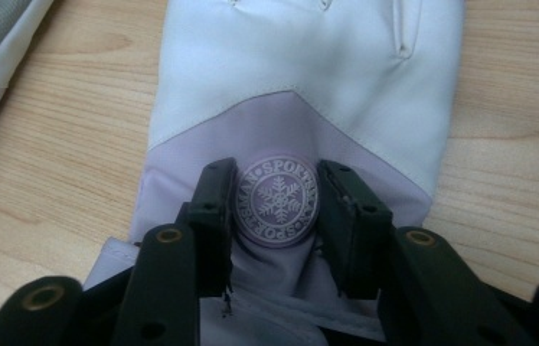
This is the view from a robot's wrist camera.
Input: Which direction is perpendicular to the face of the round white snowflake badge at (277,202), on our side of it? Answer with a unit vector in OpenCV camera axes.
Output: [0.05, -0.19, -0.98]
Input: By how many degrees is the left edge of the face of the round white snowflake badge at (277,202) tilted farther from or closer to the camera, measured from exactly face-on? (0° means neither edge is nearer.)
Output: closer by 4°
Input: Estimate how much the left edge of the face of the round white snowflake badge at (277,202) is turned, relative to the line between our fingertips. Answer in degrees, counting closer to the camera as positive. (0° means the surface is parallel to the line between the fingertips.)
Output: -2
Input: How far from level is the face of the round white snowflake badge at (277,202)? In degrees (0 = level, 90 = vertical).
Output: 8°
